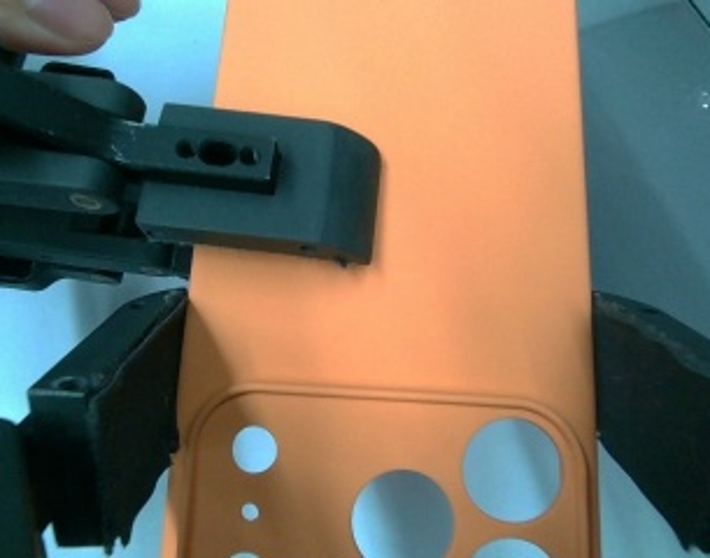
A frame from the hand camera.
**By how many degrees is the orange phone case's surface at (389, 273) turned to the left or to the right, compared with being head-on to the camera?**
5° to the right

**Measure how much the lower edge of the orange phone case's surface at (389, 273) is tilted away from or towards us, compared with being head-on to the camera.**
14° towards us

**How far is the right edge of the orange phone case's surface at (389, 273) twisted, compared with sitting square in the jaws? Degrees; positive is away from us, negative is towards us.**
-2

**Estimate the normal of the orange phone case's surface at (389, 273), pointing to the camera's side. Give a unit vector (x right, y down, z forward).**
[0.02, -0.23, -0.97]

